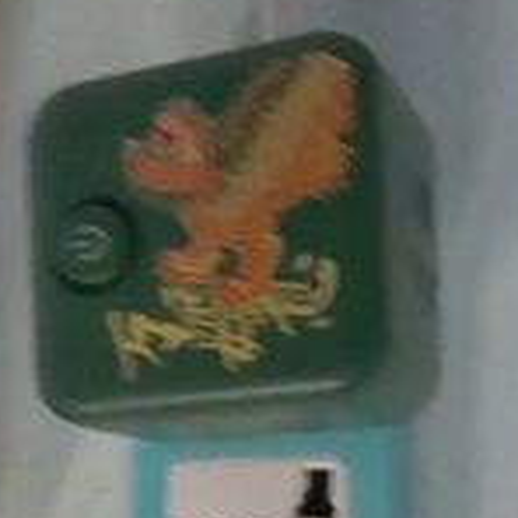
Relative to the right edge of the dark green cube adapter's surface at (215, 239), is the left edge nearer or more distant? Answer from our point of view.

more distant

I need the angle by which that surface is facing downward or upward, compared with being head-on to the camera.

up by 10 degrees

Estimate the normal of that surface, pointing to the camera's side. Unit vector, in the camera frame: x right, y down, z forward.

(-0.25, -0.16, -0.95)

